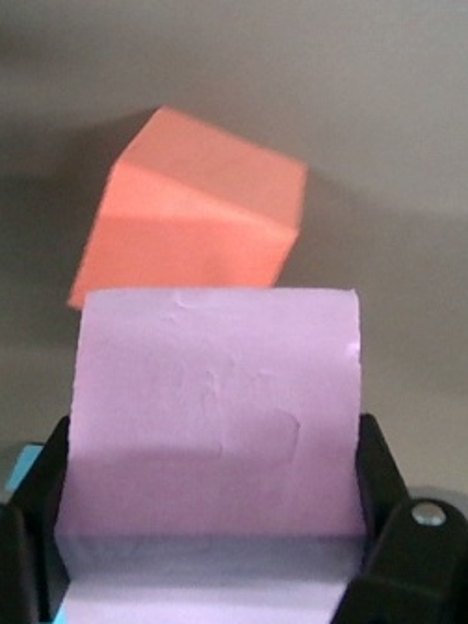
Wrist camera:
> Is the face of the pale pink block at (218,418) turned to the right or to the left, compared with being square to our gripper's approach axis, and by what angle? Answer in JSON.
{"direction": "left", "degrees": 1}
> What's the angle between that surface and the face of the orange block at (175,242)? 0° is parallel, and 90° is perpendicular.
50°
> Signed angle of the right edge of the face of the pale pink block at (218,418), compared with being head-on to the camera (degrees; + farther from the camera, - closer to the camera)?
-4
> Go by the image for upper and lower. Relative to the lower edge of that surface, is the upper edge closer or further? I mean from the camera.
further
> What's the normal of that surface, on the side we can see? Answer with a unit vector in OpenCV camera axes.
(-0.05, -0.34, -0.94)
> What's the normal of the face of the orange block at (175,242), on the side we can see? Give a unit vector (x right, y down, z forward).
(-0.12, 0.50, -0.86)
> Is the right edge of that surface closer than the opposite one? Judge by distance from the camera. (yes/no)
yes
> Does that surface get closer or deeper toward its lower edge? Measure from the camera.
deeper
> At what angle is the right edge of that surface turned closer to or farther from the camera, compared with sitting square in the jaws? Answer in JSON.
{"direction": "closer", "degrees": 5}
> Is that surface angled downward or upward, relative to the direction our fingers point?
down
